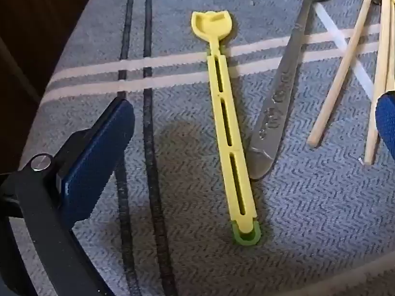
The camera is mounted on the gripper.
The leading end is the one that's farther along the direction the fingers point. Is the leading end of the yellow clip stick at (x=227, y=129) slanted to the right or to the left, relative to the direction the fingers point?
left
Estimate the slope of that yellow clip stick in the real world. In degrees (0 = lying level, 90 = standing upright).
1 degree
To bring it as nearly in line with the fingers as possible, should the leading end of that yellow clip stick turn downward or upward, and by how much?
turn it down by 23 degrees
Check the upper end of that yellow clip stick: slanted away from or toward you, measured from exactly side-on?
away
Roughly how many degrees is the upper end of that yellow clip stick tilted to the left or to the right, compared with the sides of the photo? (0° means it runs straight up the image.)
left by 9 degrees
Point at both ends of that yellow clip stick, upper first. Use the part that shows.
(x=211, y=10) and (x=248, y=245)
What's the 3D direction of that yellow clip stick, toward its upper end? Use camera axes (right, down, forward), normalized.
(-0.06, -0.89, 0.45)
